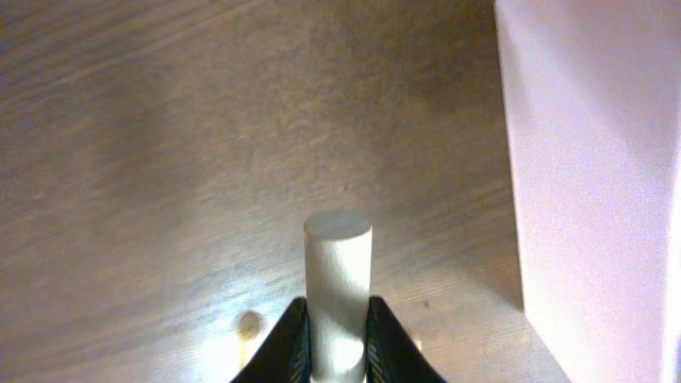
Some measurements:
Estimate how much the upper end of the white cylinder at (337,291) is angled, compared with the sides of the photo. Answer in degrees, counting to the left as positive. 0
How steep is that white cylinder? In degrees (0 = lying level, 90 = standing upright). 1°.
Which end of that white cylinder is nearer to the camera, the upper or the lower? The upper end.
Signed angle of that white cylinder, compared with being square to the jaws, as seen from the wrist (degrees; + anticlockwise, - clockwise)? 1
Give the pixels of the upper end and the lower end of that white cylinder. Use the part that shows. (337,211) and (338,382)
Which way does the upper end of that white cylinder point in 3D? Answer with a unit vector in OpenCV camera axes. [0.00, -0.94, -0.34]
